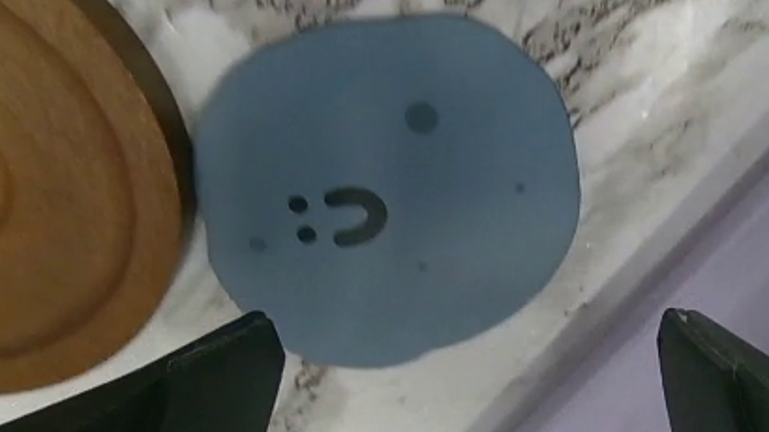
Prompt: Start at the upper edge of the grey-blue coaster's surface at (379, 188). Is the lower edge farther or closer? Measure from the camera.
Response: farther

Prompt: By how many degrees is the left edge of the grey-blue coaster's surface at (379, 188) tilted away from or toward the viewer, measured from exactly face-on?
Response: 5° away

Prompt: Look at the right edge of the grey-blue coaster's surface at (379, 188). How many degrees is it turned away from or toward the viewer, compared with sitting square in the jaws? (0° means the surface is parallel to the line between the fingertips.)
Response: 4° away

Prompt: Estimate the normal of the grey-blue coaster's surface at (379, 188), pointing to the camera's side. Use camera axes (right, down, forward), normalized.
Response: x=-0.07, y=0.45, z=-0.89

